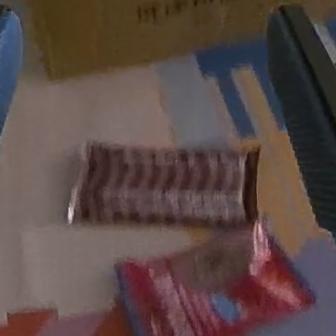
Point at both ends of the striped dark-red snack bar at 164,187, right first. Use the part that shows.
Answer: 259,188 and 69,180
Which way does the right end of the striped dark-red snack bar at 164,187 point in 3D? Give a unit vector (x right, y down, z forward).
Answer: [1.00, 0.05, 0.03]
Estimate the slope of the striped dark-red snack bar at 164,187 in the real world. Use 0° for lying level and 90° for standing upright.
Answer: 1 deg.
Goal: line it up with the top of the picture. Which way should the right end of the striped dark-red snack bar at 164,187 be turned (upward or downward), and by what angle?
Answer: Turn it up by 2 deg.
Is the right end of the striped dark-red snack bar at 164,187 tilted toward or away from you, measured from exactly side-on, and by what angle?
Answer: Away by 1 deg.
